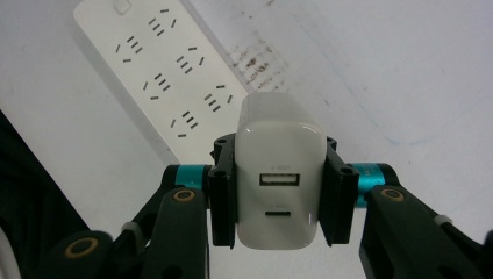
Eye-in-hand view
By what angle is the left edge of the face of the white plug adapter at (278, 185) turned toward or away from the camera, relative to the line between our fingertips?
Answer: toward the camera by 1 degree
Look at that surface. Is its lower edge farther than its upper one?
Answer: yes
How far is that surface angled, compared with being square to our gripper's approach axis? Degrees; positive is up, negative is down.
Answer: 0
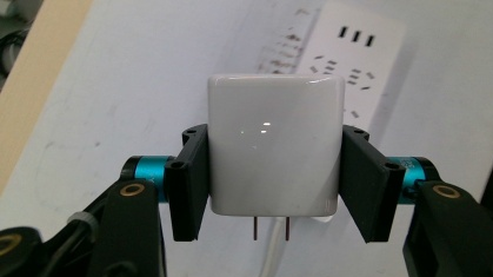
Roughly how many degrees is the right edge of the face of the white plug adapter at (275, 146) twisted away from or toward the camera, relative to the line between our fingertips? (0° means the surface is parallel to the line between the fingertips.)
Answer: toward the camera by 3 degrees
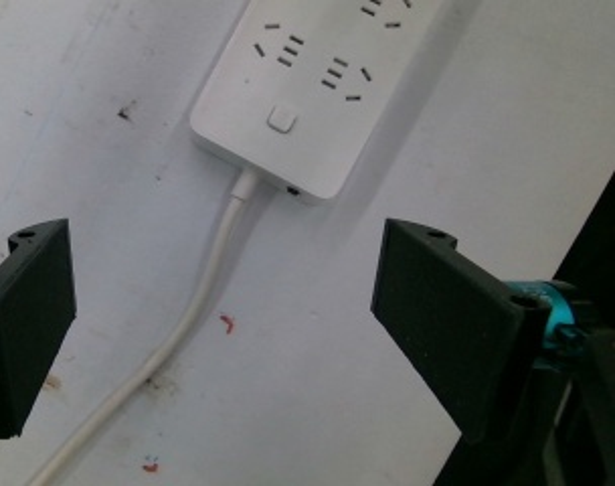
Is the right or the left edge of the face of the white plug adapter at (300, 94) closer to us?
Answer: the left edge
